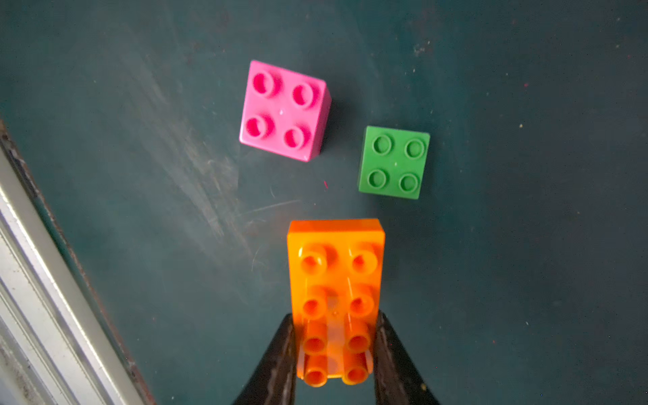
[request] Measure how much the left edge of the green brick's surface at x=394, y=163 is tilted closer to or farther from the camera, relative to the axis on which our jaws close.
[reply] 1 deg farther.
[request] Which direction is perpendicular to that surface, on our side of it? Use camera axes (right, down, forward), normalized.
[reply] x=-0.03, y=0.22, z=-0.98
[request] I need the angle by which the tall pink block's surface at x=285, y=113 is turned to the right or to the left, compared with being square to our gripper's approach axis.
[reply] 0 deg.
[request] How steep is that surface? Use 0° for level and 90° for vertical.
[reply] 2 deg.
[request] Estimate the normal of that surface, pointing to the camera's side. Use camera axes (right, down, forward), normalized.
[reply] x=-0.02, y=0.22, z=-0.98
